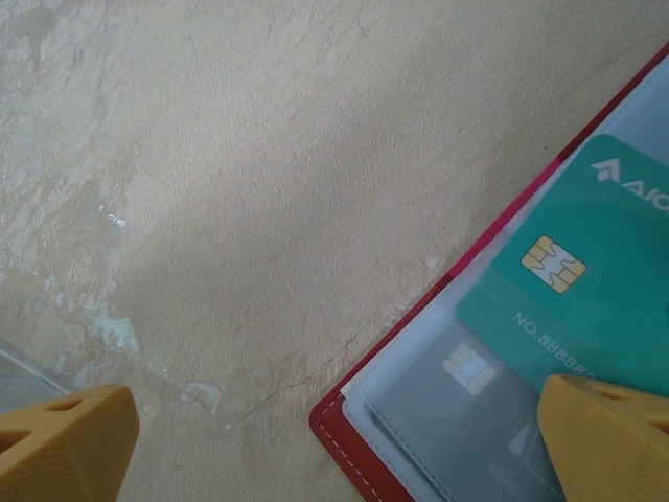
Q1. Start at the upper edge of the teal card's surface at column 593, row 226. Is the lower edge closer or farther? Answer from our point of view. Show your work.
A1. Normal (right, down, forward): [-0.54, -0.31, -0.78]
Result: closer

